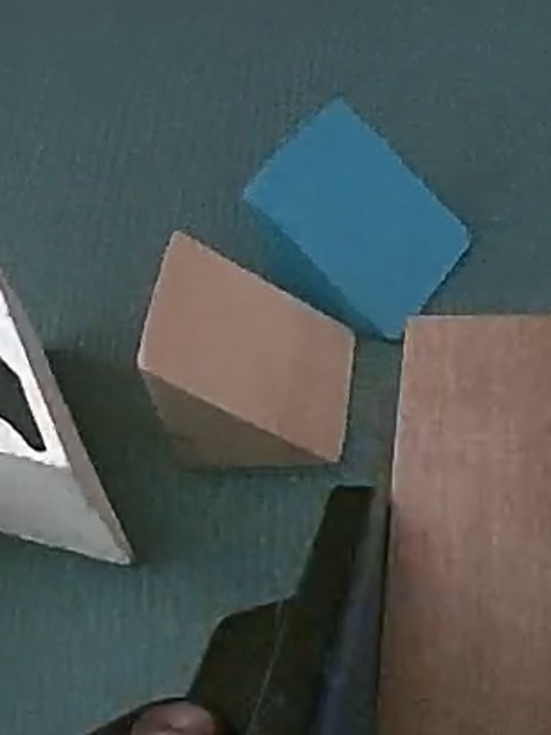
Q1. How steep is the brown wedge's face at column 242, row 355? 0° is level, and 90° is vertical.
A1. 46°

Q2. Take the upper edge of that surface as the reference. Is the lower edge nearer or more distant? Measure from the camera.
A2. Nearer

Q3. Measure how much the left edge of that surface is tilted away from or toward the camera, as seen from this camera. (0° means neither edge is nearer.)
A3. Toward the camera by 32°

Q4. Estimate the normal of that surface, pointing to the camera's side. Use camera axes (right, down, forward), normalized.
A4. x=0.52, y=-0.37, z=-0.77

